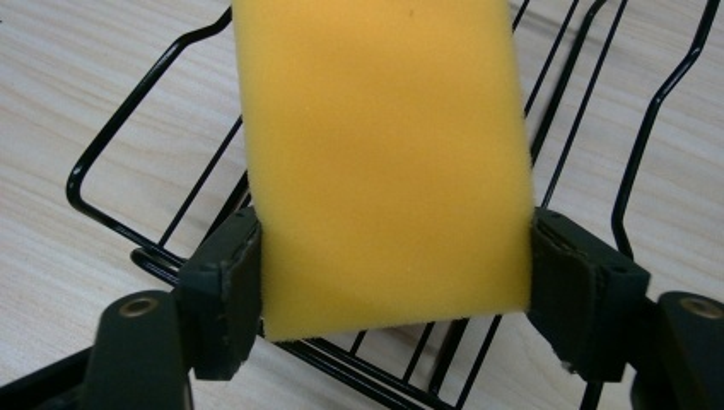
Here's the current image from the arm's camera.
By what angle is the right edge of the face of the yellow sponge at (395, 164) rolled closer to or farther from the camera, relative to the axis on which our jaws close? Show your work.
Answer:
Normal (right, down, forward): (0.03, -0.02, -1.00)
Line between the fingertips: (1.00, 0.01, 0.01)
Result: Farther from the camera by 1°.
